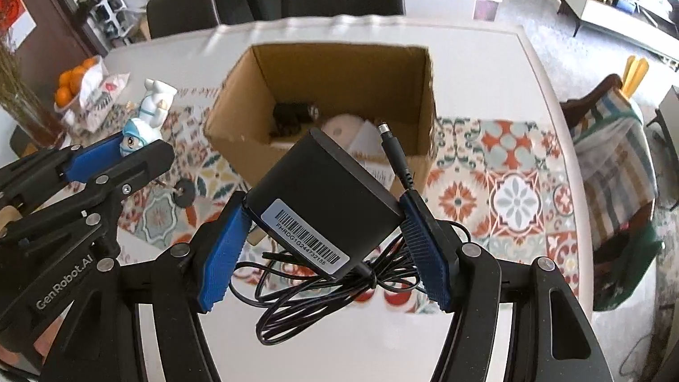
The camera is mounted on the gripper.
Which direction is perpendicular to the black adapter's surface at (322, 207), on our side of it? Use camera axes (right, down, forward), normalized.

[0.02, 0.27, -0.96]

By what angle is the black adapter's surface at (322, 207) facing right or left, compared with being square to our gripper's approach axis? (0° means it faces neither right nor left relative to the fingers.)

Left by 2°

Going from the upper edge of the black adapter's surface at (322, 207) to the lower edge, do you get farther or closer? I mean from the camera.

Farther

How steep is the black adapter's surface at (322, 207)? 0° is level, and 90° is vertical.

40°

